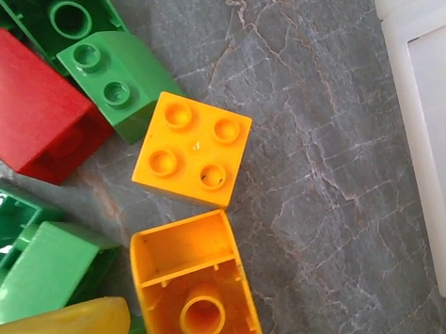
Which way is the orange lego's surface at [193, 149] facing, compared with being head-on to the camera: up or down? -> up
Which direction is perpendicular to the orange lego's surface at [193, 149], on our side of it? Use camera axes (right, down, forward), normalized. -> x=0.04, y=-0.19, z=-0.98
